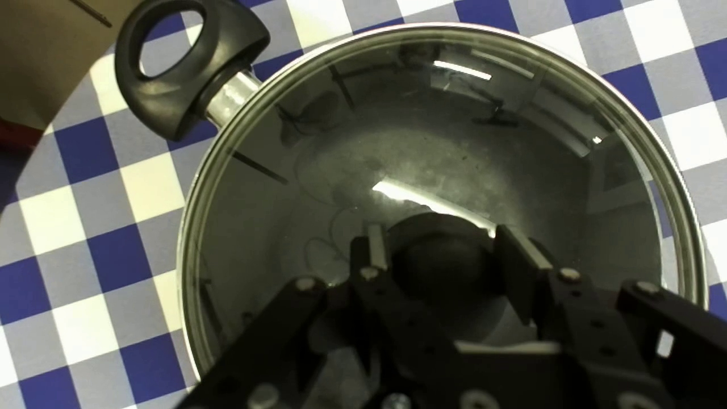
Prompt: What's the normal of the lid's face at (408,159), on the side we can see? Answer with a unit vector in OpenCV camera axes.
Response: [-0.05, -0.02, -1.00]

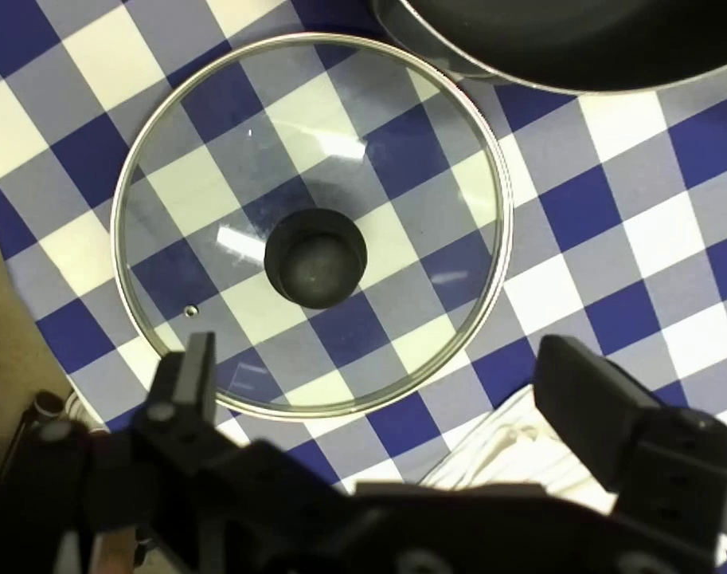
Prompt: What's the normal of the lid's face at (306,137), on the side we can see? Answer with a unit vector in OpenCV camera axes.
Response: [0.18, 0.35, -0.92]

